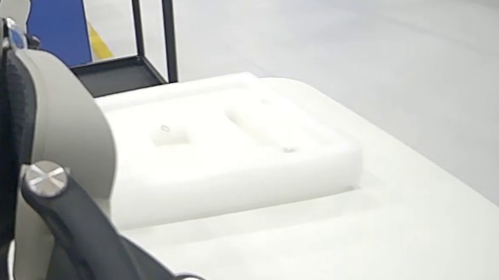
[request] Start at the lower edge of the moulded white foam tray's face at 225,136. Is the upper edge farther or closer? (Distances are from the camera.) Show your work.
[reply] Normal (right, down, forward): (0.03, -0.85, -0.52)
Result: Farther
